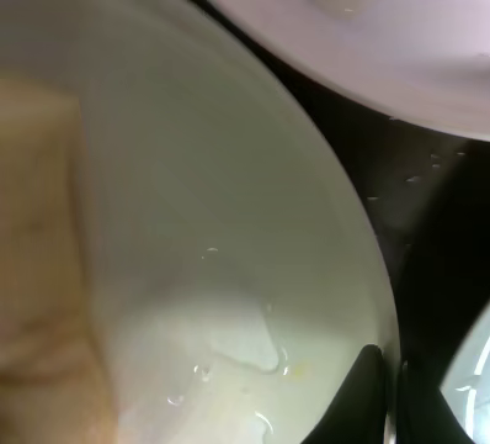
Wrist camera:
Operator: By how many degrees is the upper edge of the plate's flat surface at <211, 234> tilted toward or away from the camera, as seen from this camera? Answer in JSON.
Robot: {"direction": "toward", "degrees": 18}
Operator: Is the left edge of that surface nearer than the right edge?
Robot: No
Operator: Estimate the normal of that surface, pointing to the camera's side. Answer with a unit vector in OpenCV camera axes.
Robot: x=-0.35, y=0.25, z=-0.90
